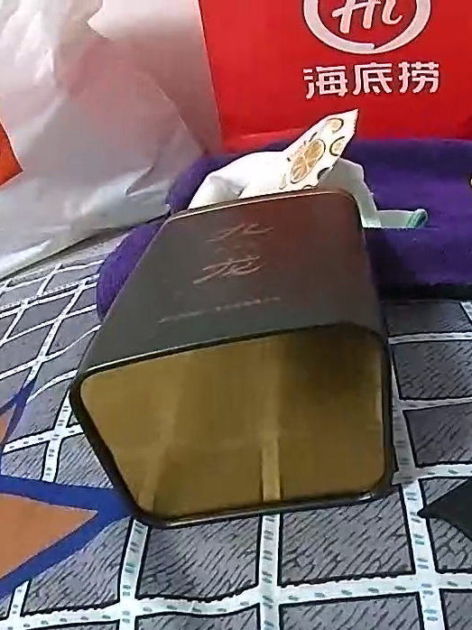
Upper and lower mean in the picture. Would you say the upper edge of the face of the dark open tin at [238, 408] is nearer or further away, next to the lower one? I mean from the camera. nearer
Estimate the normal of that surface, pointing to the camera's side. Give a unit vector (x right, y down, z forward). [-0.08, 0.50, -0.86]
